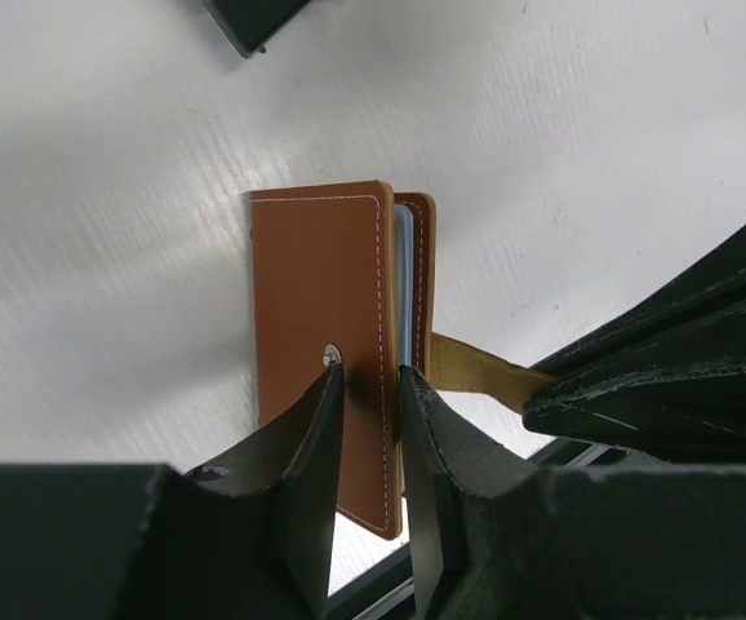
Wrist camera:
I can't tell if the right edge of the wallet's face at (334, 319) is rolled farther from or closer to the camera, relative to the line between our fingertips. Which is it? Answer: closer
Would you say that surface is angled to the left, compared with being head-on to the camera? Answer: yes
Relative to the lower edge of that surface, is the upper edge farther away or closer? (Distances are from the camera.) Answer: closer
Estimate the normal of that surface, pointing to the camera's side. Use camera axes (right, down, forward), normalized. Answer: [-0.77, 0.12, -0.63]
